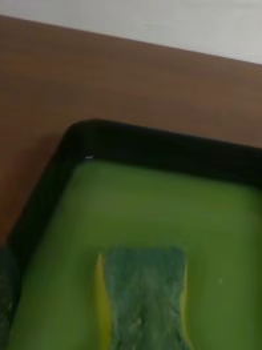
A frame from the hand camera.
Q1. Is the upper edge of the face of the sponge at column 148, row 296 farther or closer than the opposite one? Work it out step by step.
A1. Normal (right, down, forward): [0.08, -0.77, -0.63]
Result: farther

